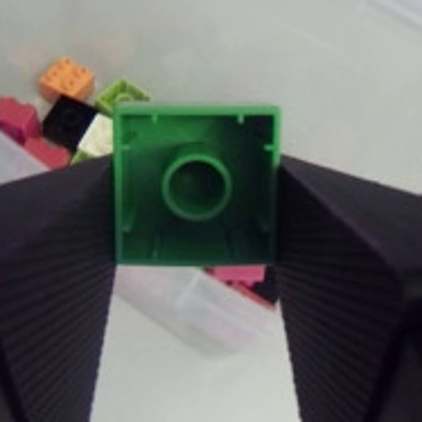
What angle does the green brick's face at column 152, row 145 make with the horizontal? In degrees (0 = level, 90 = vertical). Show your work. Normal (right, down, forward): [0.12, 0.27, -0.95]
Up: [0.18, -0.42, -0.89]
Result: 41°
